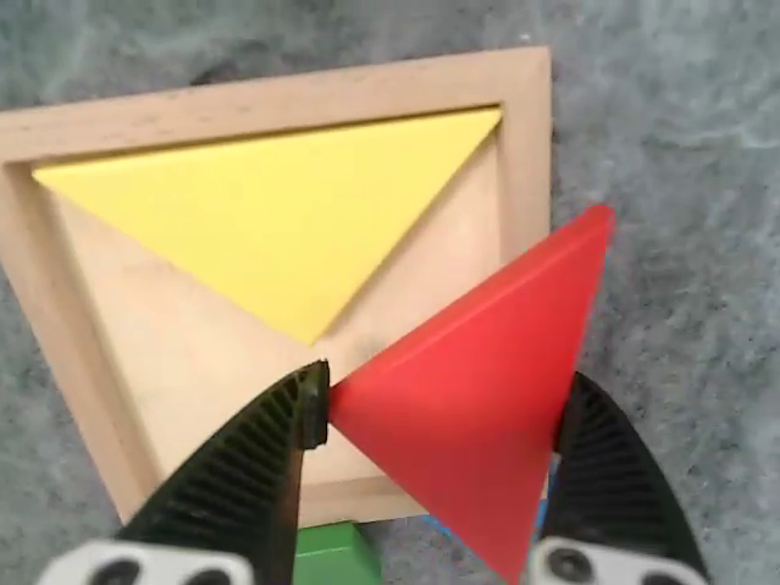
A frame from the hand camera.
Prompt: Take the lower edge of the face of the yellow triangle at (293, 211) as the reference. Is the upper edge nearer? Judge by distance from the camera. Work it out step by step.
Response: Normal (right, down, forward): (0.09, 0.42, -0.90)
Result: yes

